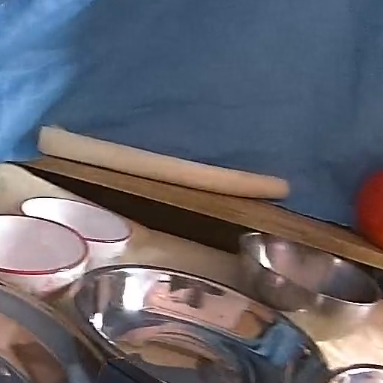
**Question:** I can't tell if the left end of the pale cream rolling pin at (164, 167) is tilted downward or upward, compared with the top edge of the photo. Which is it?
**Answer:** Up.

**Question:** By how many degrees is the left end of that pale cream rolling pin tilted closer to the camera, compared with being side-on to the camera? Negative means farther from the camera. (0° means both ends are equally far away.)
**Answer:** 13

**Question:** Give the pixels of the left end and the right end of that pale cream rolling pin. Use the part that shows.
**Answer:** (38, 142) and (288, 196)

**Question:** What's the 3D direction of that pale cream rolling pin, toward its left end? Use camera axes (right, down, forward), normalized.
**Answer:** (-0.95, -0.19, -0.26)

